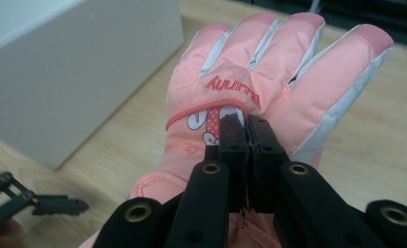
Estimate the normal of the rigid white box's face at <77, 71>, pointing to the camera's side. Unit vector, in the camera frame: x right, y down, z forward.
x=0.86, y=0.40, z=-0.33

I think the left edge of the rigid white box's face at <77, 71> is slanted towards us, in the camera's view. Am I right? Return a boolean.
True

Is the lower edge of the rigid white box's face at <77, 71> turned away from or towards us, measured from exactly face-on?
Away

